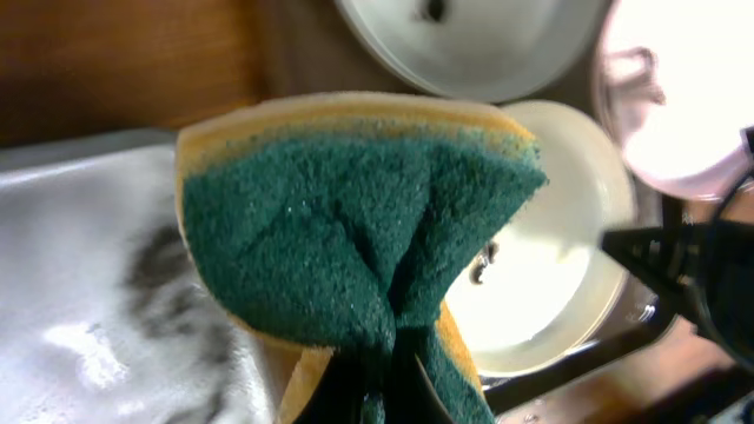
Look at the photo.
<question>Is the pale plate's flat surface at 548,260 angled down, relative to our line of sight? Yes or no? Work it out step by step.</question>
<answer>Normal (right, down, forward): x=0.31, y=0.15, z=-0.94
Result: yes</answer>
